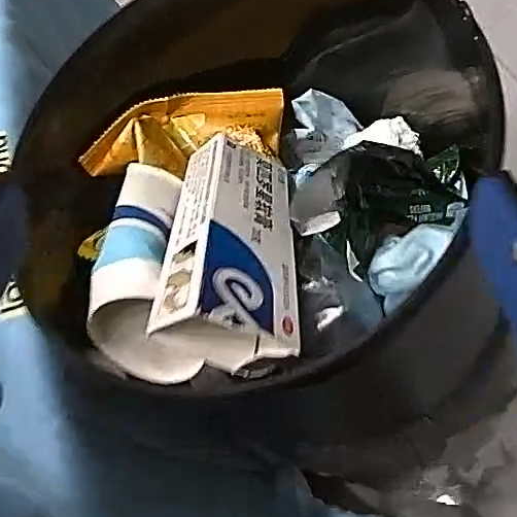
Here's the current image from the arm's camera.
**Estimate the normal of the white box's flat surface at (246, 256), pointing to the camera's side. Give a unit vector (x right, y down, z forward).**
x=0.47, y=-0.68, z=-0.56

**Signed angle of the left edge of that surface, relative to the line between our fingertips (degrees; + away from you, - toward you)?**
-28

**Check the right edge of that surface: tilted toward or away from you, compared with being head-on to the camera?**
away

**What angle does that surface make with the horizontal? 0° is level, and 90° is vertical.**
56 deg

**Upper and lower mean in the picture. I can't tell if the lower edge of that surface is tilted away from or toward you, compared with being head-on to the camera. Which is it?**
toward

